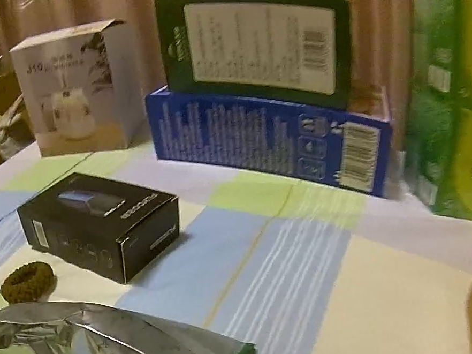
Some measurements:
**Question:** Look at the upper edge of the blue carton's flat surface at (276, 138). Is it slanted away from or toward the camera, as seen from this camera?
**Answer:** toward

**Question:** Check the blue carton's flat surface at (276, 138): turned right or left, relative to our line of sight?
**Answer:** left

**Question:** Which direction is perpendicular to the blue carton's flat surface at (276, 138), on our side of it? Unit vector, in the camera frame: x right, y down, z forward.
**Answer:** [-0.31, 0.39, -0.87]

